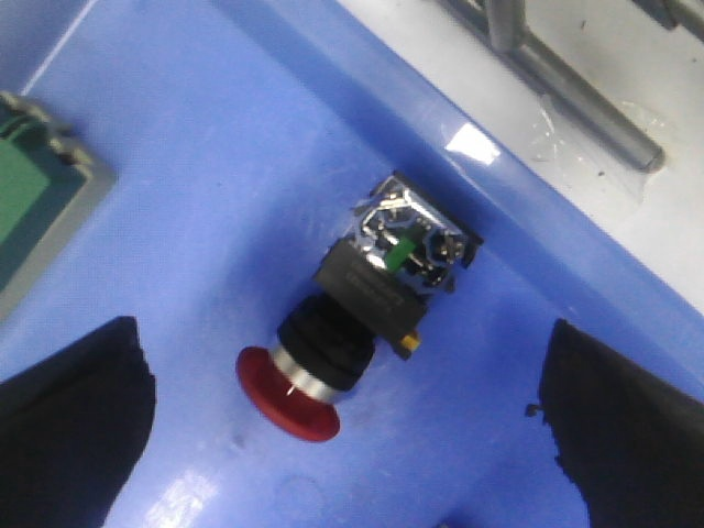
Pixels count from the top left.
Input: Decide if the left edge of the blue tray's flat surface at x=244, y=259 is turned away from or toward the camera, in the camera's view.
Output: away
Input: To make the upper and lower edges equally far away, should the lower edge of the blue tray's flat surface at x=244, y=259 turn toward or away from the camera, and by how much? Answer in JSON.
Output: {"turn": "toward", "degrees": 5}
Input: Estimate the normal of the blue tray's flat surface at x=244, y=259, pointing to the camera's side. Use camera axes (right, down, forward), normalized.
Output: x=-0.15, y=0.10, z=-0.98
